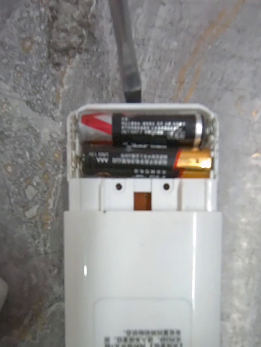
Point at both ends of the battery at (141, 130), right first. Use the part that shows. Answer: (203, 132) and (78, 128)
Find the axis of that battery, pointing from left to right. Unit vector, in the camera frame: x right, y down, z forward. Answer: [1.00, 0.02, -0.02]
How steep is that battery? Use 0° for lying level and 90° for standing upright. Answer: 4 degrees
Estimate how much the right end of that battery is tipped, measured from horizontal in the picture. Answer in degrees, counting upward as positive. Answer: -2
